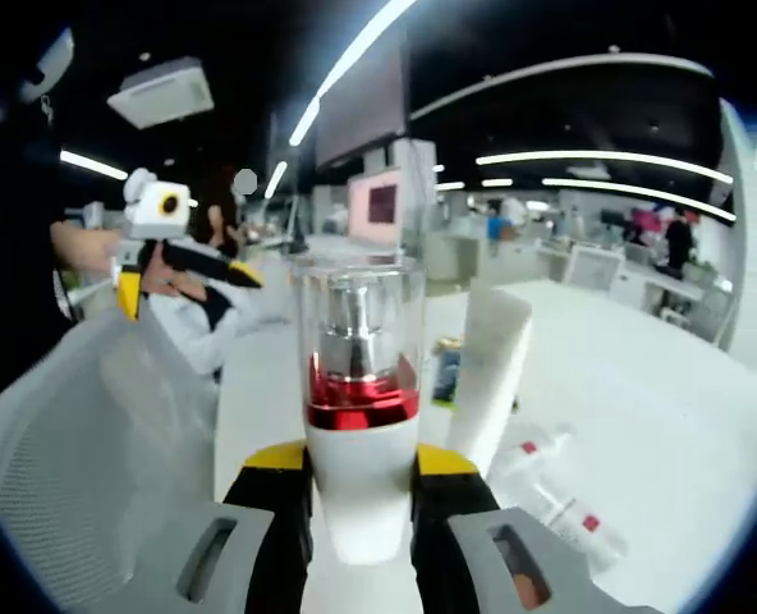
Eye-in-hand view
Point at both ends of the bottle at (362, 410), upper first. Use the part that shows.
(355, 254) and (370, 563)
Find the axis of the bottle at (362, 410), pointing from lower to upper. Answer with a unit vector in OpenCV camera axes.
[-0.03, -0.99, -0.13]
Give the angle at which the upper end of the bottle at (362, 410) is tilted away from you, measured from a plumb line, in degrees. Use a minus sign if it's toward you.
11
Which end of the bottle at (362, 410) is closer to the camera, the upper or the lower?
upper
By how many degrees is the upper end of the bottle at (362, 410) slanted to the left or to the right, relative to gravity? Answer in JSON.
{"direction": "right", "degrees": 1}
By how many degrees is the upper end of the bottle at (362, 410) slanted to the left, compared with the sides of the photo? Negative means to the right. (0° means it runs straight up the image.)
3
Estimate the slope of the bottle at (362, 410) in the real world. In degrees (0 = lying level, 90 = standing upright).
79 degrees
